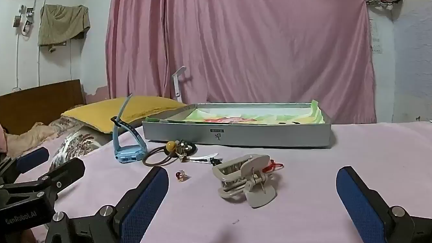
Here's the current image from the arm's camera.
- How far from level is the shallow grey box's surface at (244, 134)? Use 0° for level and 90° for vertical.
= 86°
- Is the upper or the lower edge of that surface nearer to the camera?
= upper
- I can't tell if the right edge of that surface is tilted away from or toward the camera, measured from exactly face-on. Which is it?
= toward
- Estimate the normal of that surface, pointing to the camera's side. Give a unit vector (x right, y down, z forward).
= [-0.34, 0.33, -0.88]
